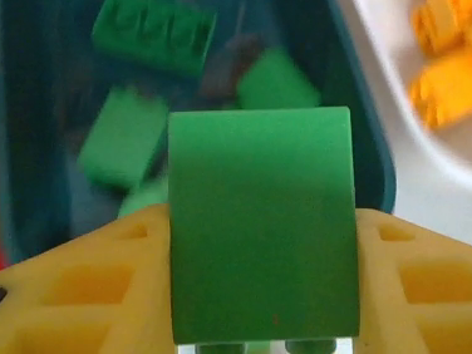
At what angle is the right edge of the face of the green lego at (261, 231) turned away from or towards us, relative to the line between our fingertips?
0 deg

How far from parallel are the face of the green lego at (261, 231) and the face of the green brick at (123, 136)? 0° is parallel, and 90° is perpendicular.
20 deg

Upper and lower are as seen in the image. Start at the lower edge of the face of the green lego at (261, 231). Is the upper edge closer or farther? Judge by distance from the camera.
closer

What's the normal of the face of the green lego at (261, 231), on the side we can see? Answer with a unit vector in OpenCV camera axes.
x=-0.03, y=0.08, z=-1.00

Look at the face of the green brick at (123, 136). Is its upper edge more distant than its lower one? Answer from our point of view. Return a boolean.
true

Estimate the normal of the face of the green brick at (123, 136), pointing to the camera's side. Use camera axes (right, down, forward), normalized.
x=0.13, y=-0.23, z=-0.96

